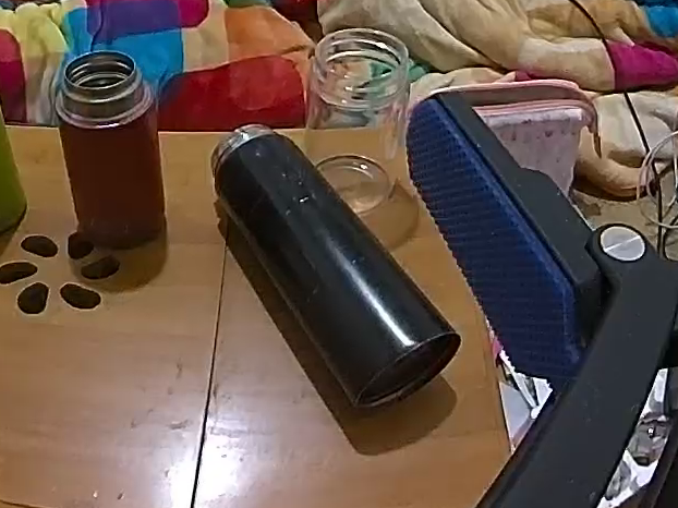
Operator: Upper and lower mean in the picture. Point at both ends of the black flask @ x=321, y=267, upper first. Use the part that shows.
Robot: x=227, y=137 and x=414, y=394
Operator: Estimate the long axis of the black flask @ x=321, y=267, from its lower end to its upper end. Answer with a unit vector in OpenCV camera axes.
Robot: x=-0.52, y=-0.69, z=0.50
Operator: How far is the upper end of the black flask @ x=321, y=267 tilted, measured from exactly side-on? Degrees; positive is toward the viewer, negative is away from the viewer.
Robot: -32
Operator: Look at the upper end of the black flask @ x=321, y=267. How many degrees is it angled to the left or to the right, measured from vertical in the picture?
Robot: 36° left
